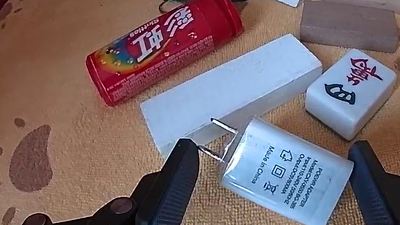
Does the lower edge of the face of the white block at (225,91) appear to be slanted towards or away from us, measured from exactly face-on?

Towards us.

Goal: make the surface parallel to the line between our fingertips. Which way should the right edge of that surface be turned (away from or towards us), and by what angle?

Turn it 1 degree away from us.

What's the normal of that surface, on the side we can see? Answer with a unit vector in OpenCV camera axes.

x=-0.19, y=-0.53, z=-0.82

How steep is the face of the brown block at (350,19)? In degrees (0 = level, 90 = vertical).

3 degrees.

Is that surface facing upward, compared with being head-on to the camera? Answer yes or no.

Yes.

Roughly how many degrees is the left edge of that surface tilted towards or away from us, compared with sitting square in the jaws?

3 degrees away from us.

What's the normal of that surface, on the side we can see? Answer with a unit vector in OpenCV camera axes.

x=-0.23, y=-0.52, z=-0.82

